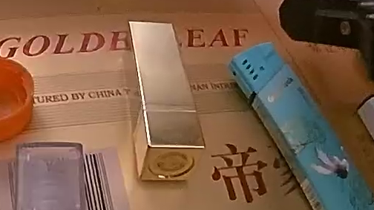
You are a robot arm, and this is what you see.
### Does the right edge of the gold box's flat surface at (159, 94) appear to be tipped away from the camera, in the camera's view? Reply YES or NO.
YES

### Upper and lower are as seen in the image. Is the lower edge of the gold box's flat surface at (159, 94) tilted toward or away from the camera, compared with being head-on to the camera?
toward

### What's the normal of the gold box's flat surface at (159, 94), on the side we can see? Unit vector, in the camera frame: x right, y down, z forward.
x=0.24, y=-0.66, z=-0.71

